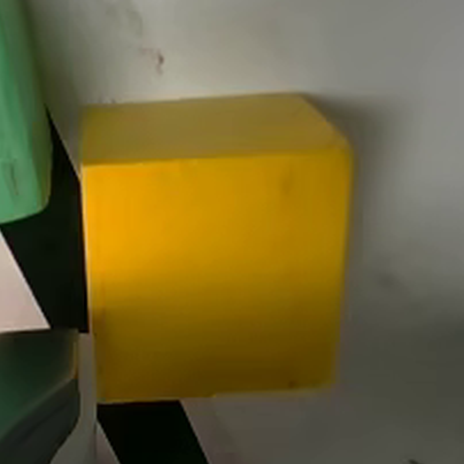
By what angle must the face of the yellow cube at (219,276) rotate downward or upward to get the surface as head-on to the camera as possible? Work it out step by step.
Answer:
Normal (right, down, forward): (0.16, 0.32, -0.93)
Result: Turn it 22 deg up.
